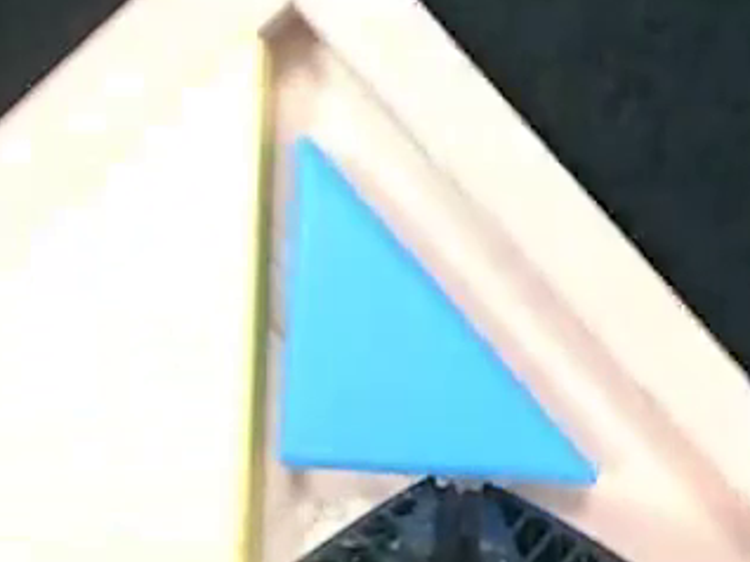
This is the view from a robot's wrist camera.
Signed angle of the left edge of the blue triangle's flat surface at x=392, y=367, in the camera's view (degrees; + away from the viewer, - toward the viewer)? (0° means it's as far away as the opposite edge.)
3
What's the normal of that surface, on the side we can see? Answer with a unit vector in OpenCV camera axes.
x=-0.06, y=-0.02, z=-1.00
